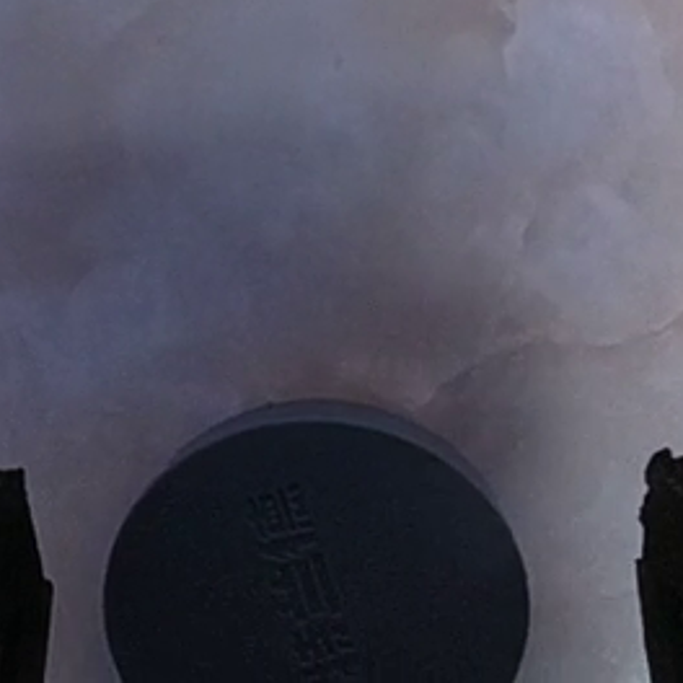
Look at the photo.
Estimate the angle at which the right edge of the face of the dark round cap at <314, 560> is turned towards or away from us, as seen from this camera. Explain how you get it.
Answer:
Normal (right, down, forward): (0.00, 0.04, -1.00)
Result: 2° towards.
